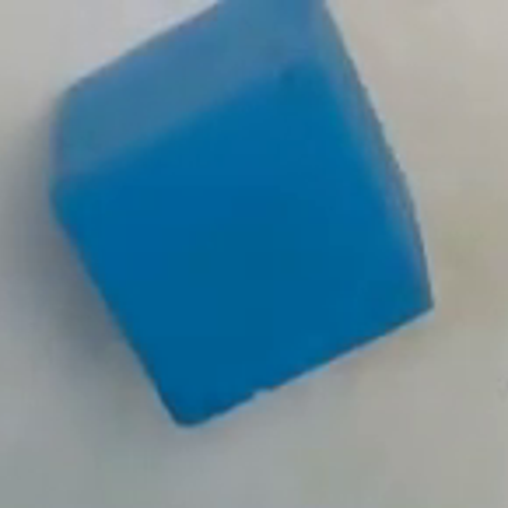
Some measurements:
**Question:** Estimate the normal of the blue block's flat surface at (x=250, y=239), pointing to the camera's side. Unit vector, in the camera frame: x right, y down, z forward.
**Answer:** x=0.03, y=0.34, z=-0.94

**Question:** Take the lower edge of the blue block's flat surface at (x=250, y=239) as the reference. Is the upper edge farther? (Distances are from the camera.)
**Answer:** no

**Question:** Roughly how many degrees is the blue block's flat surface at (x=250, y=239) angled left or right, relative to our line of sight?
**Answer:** right by 2 deg

